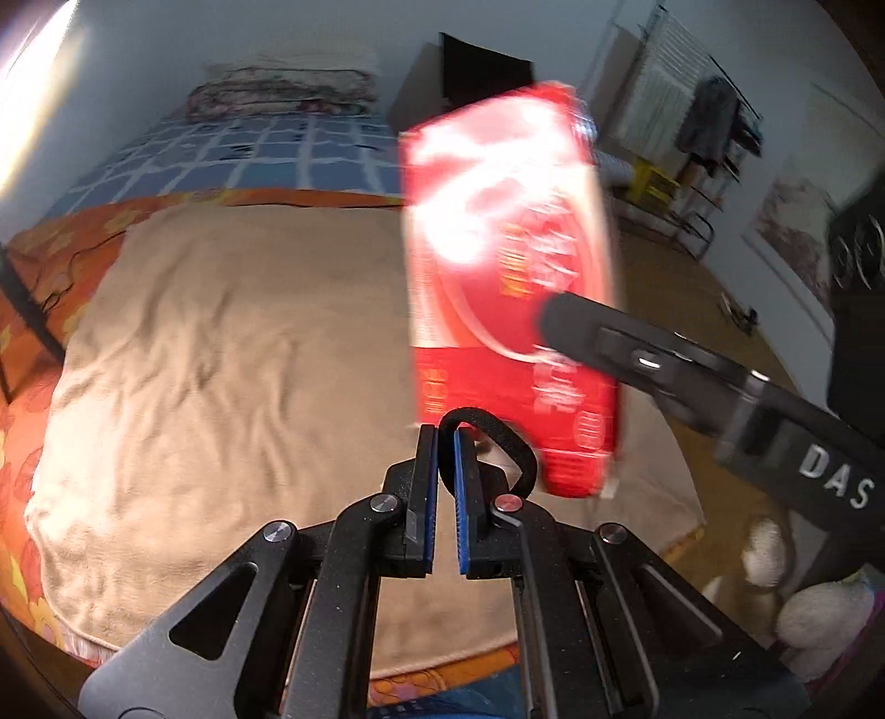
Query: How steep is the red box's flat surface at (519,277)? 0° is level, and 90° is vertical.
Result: 67 degrees
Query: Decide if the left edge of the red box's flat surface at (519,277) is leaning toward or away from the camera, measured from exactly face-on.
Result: Away from the camera
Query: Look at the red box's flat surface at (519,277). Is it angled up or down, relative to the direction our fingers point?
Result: Up
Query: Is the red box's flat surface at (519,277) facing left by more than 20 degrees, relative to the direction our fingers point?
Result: Yes
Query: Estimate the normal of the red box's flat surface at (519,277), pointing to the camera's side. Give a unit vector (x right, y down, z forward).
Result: (-0.55, 0.10, -0.83)
